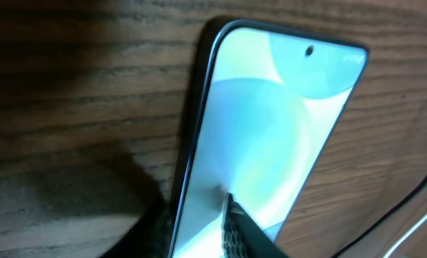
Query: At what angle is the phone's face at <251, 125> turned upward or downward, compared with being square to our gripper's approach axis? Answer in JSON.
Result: {"direction": "down", "degrees": 6}
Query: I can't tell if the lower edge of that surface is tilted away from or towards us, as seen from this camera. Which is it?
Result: Away.
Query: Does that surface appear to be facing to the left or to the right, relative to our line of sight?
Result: Right.
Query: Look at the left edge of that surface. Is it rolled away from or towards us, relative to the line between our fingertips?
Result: Towards.
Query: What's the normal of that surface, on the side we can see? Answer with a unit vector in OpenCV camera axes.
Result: x=0.45, y=0.48, z=-0.75
